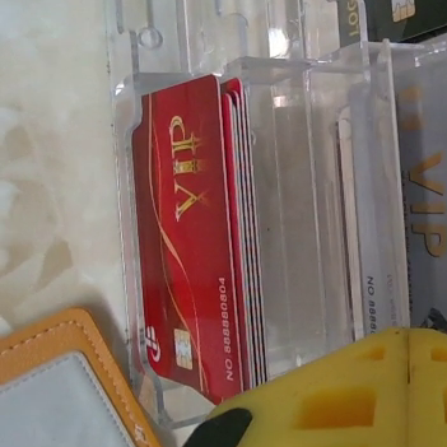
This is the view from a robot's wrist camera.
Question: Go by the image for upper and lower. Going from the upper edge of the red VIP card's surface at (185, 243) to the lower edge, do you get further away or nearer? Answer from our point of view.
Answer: Further away

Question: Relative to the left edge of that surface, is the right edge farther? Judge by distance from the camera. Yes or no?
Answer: No

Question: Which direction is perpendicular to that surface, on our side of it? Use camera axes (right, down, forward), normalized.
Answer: (-0.81, 0.14, -0.57)

